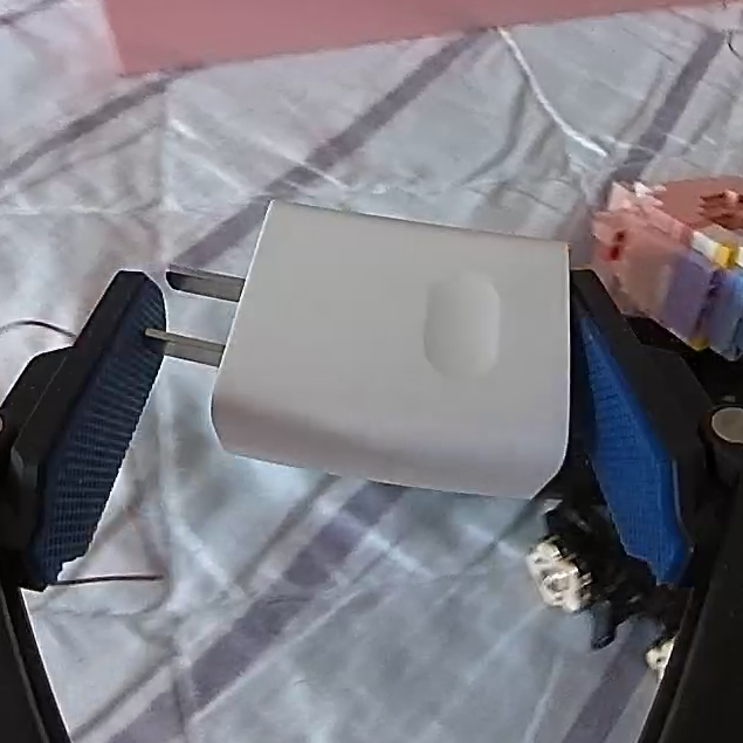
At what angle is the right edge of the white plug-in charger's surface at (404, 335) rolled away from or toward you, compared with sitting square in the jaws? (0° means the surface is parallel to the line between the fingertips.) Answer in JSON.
{"direction": "toward", "degrees": 1}

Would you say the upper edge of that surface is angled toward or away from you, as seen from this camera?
Away

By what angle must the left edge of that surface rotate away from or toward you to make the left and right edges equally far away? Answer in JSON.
{"turn": "away", "degrees": 3}

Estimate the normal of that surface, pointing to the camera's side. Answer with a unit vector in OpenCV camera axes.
(0.02, -0.36, -0.93)

